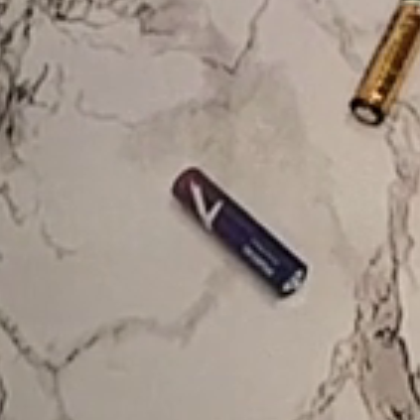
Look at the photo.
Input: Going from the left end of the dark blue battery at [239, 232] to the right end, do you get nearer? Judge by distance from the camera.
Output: Yes.
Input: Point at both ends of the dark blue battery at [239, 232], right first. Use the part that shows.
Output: [300, 288] and [177, 177]
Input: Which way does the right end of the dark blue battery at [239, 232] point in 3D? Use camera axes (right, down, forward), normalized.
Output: [0.67, 0.59, -0.45]
